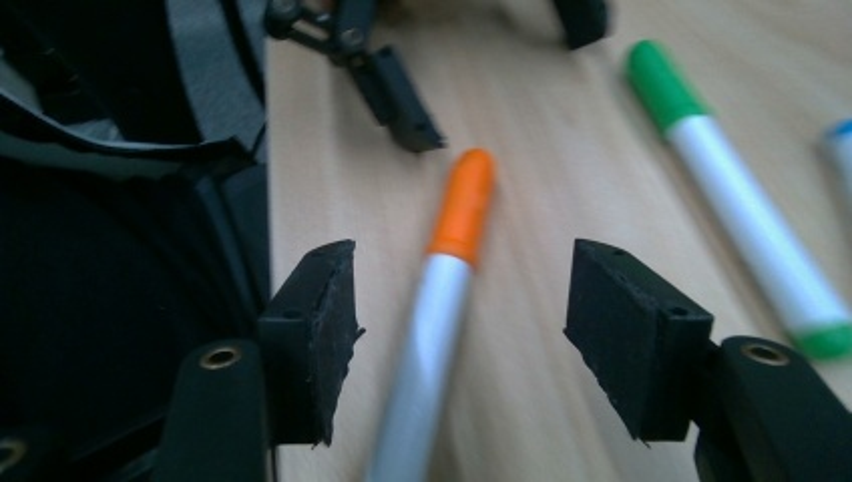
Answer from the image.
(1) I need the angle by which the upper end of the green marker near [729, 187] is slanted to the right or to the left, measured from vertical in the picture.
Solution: left by 35 deg
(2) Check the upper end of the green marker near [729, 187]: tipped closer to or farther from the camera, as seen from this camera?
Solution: farther
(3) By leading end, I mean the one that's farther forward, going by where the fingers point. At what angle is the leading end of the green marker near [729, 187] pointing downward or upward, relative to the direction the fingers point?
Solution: up by 44 deg
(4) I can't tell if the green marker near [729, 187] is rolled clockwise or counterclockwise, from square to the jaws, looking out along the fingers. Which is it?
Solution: CCW
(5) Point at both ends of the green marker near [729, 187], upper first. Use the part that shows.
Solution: [631, 46] and [846, 354]
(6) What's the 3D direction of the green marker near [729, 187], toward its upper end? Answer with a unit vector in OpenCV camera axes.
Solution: x=-0.24, y=-0.86, z=0.45
